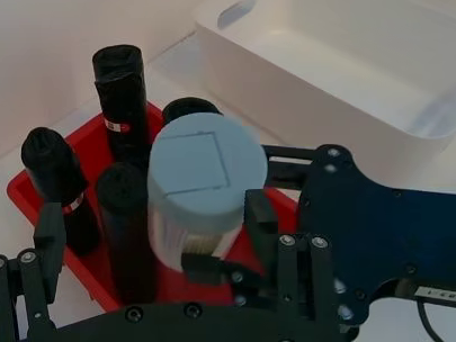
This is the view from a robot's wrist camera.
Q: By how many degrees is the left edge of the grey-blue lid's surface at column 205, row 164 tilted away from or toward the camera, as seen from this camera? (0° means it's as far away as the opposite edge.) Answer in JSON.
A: {"direction": "toward", "degrees": 4}
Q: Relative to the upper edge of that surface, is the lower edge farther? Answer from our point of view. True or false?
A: false
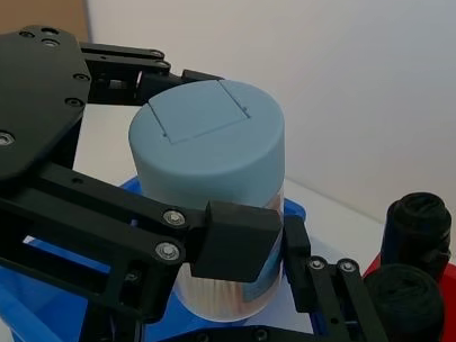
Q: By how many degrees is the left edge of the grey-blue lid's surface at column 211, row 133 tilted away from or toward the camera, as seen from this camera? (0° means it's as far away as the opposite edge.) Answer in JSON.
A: {"direction": "away", "degrees": 5}
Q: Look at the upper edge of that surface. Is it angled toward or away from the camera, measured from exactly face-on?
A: away
